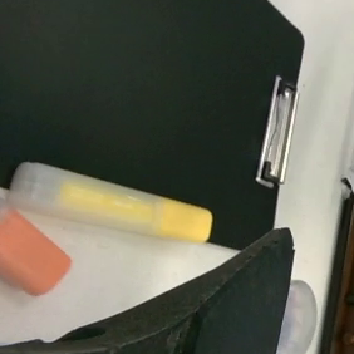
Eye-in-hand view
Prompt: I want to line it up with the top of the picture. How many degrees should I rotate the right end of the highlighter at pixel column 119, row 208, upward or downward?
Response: Turn it up by 14 deg

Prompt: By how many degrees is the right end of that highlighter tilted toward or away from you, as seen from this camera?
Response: Away by 32 deg

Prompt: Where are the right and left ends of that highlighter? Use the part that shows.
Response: column 211, row 230 and column 11, row 181

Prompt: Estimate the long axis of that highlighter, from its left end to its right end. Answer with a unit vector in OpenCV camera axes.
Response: x=0.76, y=0.28, z=0.58

